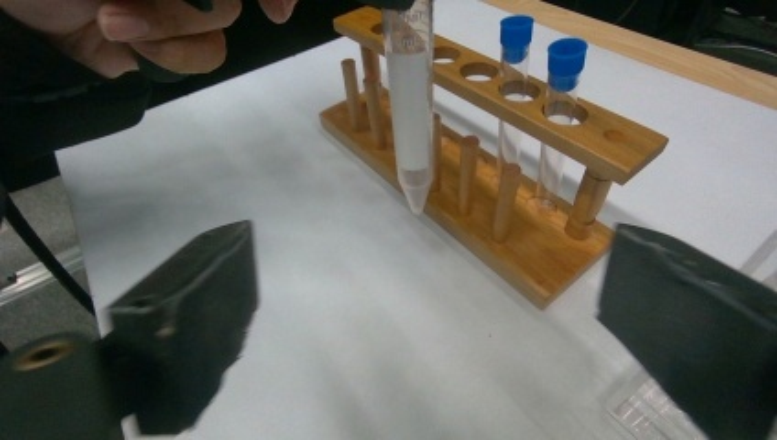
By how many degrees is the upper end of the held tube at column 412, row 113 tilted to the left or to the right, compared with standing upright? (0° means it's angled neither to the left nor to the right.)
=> 0°
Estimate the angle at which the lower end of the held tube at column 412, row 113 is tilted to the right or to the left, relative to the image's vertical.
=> 2° right
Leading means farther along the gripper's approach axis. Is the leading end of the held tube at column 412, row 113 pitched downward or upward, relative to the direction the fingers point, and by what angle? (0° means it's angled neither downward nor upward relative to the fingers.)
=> 61° down
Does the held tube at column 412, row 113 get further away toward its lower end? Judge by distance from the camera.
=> Yes
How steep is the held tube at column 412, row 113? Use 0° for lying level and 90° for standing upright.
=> 88°
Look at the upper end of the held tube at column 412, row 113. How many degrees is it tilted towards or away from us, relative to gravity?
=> 1° away
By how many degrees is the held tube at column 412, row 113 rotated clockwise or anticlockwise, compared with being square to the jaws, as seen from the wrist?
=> 6° anticlockwise
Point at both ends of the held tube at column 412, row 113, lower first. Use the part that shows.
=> column 416, row 213 and column 408, row 1
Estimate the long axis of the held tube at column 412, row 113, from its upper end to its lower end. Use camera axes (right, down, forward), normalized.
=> [0.08, 0.68, 0.73]
